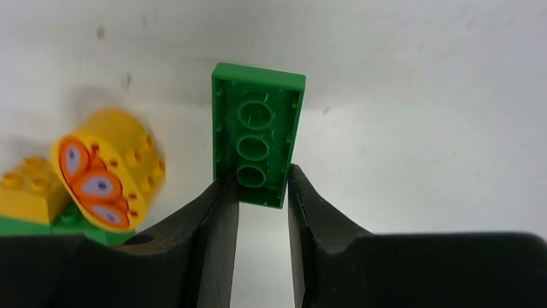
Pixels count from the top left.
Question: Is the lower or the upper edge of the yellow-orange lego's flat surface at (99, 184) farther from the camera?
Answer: Lower.

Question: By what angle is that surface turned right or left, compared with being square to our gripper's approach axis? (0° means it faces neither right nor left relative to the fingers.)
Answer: Left by 2°.

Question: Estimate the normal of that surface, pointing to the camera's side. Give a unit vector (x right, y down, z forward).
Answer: x=-0.04, y=0.50, z=-0.87

